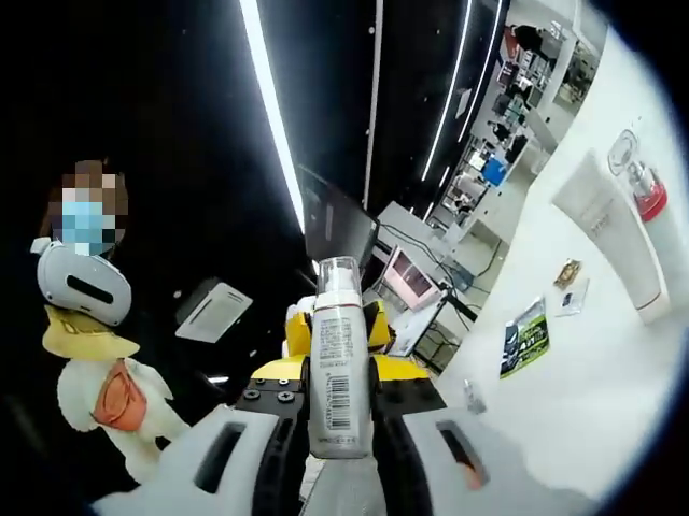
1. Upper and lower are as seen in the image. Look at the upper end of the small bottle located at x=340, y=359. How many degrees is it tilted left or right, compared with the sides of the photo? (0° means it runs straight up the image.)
0°
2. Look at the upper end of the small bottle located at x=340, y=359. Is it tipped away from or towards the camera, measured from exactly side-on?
away
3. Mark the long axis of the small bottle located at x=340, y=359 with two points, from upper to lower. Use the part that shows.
x=340, y=257 and x=340, y=458
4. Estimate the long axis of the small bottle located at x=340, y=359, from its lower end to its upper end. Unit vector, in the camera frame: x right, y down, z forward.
x=-0.01, y=-0.73, z=0.68
